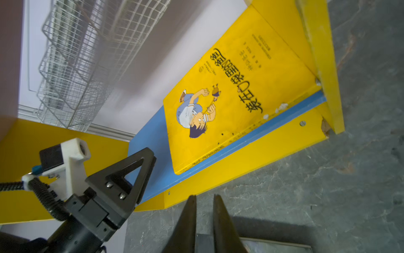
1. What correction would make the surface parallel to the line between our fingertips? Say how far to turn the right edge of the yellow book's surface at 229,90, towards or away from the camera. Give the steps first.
Normal (right, down, forward): (-0.67, -0.21, -0.71)
Line between the fingertips: (1.00, 0.00, 0.00)
Result: Turn it 42° away from the camera.
